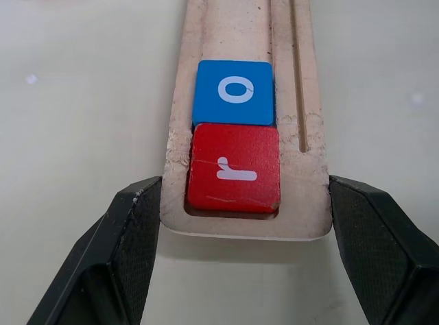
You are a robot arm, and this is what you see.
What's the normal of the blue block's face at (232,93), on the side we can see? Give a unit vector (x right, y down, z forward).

x=-0.02, y=-0.37, z=-0.93

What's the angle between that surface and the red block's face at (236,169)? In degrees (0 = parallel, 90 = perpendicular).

0°

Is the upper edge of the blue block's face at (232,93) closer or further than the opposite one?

further

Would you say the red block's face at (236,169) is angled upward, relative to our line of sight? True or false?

true

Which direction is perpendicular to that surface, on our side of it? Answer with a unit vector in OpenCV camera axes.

x=-0.01, y=-0.37, z=-0.93

